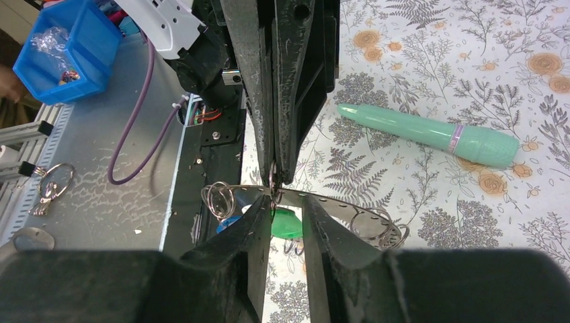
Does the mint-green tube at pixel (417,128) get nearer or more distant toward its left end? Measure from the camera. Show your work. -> Ends: left (338,107); right (514,155)
Axis, right to left (right, down, forward): x=-0.78, y=-0.33, z=0.53
Result: More distant
